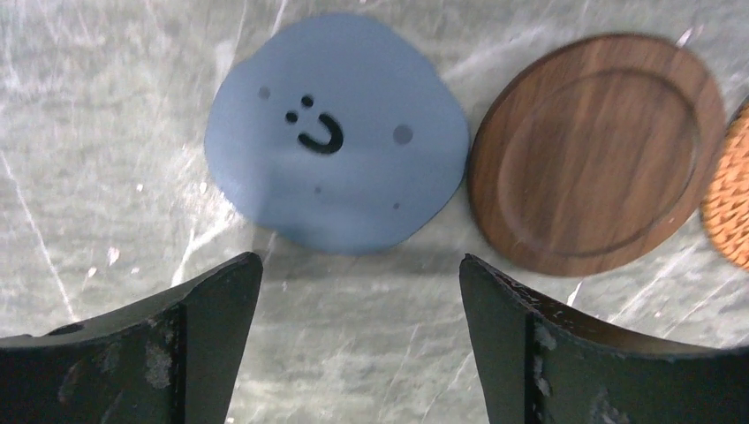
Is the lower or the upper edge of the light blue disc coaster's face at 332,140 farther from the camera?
Lower
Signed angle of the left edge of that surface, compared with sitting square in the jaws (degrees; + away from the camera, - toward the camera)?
-2
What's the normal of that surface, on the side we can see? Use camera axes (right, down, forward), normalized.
[0.03, 0.43, -0.90]
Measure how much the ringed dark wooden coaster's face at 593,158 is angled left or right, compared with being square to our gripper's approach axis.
Right by 2°
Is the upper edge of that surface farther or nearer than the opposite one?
Nearer
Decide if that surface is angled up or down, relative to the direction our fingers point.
Up
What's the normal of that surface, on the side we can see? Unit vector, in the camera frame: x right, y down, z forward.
[0.03, 0.42, -0.91]
